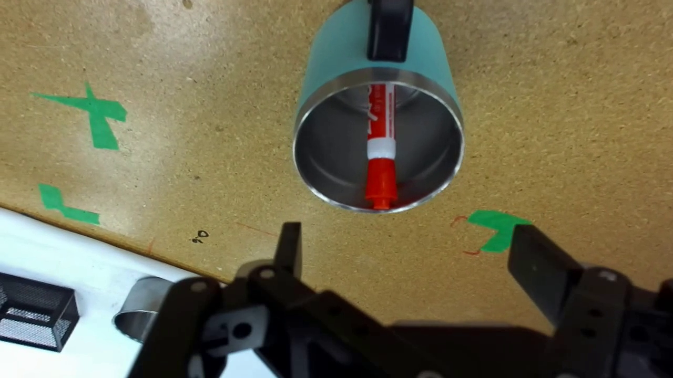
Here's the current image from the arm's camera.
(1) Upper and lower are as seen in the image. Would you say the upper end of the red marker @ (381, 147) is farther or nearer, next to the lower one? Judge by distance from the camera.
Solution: farther
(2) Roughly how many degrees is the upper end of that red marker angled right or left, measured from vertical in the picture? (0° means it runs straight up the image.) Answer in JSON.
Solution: {"direction": "right", "degrees": 2}
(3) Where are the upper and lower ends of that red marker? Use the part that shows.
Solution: (383, 83) and (379, 209)
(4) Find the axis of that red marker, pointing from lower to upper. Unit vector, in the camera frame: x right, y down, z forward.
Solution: (0.05, -0.99, 0.10)
